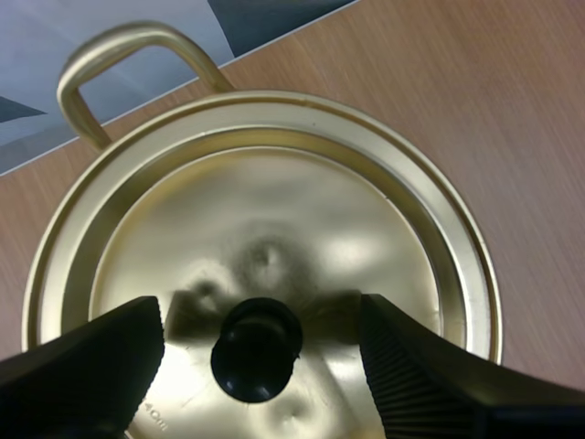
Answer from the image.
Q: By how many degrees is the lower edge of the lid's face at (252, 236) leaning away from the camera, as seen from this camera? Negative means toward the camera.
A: 0
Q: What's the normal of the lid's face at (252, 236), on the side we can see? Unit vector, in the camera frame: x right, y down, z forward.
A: (-0.04, -0.05, -1.00)
